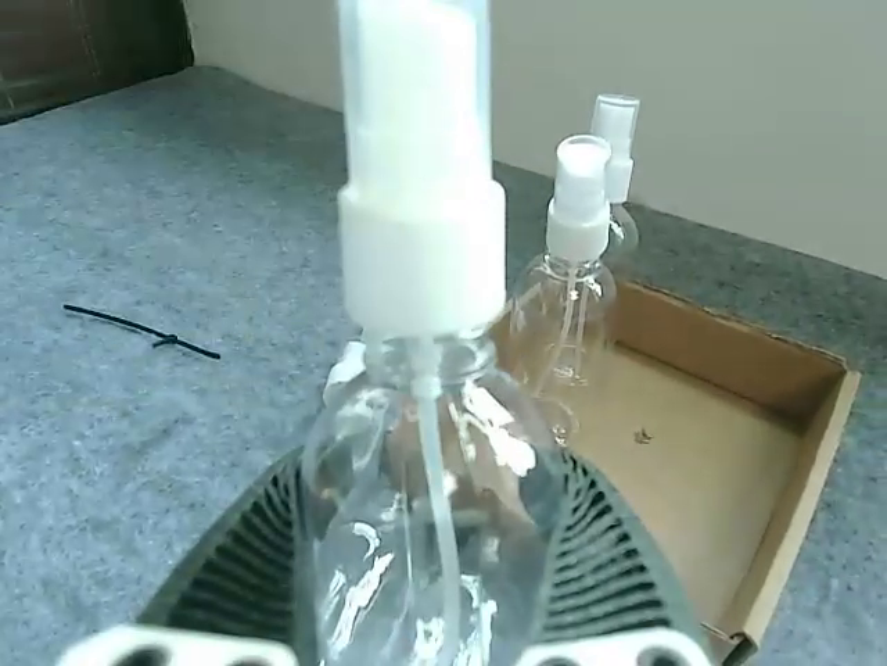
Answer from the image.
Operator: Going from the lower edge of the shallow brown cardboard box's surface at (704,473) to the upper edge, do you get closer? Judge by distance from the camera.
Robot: no
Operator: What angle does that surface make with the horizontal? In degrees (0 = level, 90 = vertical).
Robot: 1°
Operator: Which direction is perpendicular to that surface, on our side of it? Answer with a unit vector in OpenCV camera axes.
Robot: x=-0.01, y=-0.76, z=-0.65
